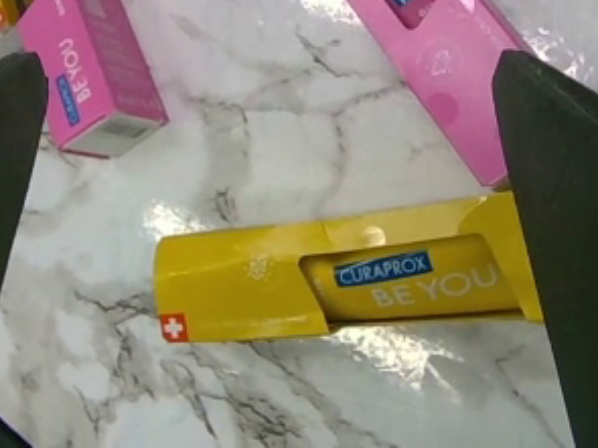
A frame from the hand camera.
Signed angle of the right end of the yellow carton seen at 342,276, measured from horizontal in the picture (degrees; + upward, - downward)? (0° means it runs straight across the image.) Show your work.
Ends: right 529,252; left 156,299
Result: 7
